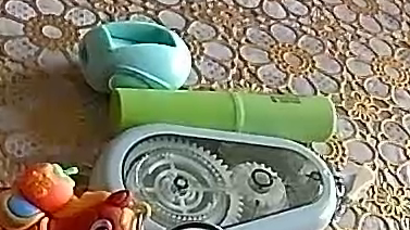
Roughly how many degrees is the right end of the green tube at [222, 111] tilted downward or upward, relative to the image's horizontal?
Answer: down by 4°
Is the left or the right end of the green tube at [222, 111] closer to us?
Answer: left
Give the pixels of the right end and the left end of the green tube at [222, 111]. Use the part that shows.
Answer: [336, 120] and [108, 102]
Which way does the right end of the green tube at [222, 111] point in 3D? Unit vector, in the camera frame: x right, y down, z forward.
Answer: [0.94, 0.07, 0.34]
